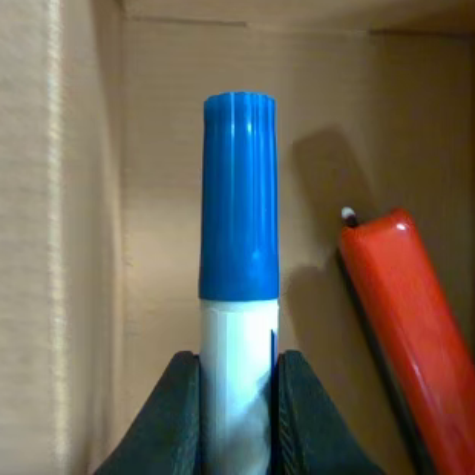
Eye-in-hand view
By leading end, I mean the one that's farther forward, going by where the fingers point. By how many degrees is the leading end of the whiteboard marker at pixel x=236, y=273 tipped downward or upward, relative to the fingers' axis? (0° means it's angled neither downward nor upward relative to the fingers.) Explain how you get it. Ends: upper x=240, y=92; lower x=232, y=473
Axis, lower to upper (right, down, forward): (0.02, -0.99, 0.11)
Fingers: (0.02, -0.51, 0.86)
Result: Up by 53 degrees
